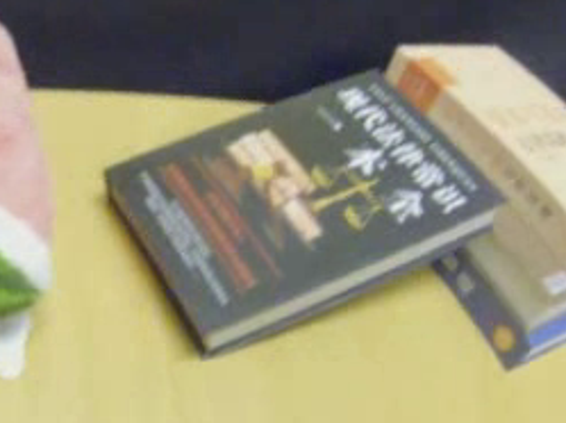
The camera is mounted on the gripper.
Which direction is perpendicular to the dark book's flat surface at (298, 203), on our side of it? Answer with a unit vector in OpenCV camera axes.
x=0.06, y=-0.60, z=-0.80
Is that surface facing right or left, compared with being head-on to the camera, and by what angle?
right by 6°
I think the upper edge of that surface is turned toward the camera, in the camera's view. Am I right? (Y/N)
N
